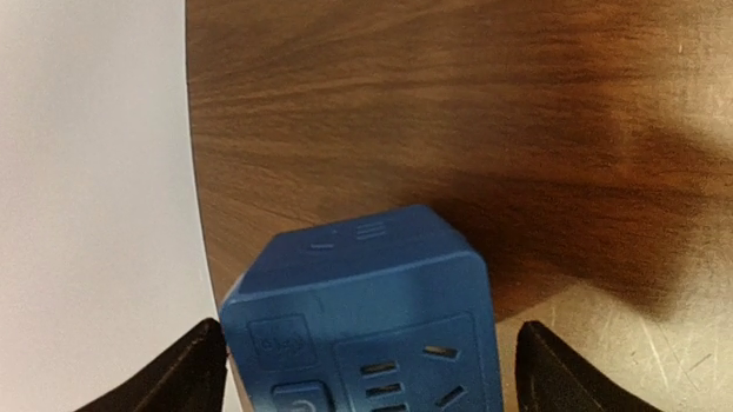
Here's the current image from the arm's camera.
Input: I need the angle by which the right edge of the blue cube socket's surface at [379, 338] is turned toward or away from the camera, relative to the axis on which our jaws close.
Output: Away from the camera by 1 degree.
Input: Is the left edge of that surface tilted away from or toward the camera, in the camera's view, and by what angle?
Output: Toward the camera by 2 degrees.
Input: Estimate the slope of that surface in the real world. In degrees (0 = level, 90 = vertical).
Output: 40 degrees.
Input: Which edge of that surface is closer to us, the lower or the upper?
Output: The upper edge.
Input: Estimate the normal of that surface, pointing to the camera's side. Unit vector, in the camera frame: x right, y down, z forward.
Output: [0.00, 0.10, -1.00]
